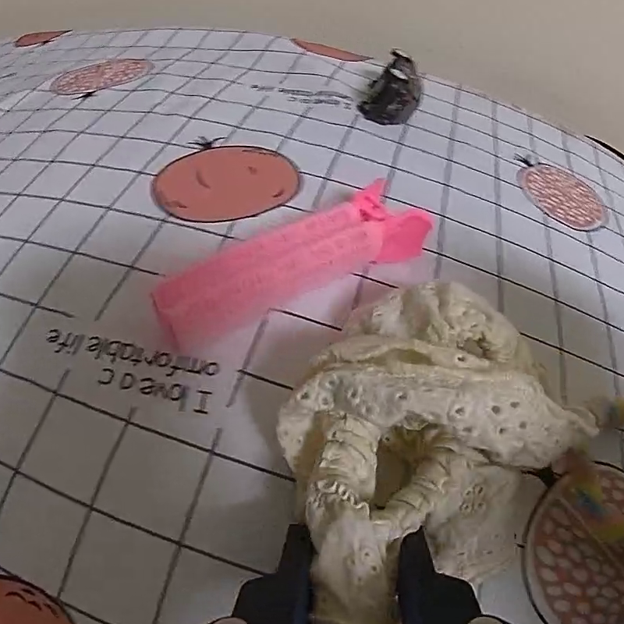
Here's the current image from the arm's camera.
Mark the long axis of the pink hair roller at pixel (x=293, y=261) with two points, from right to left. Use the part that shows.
(x=427, y=205) and (x=164, y=326)
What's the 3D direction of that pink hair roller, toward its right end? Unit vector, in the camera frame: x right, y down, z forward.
x=0.80, y=-0.43, z=0.42
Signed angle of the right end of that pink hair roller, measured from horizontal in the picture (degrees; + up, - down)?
25
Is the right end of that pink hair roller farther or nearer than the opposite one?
Farther.
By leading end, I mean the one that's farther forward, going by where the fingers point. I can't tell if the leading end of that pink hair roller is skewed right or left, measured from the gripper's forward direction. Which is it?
Right.
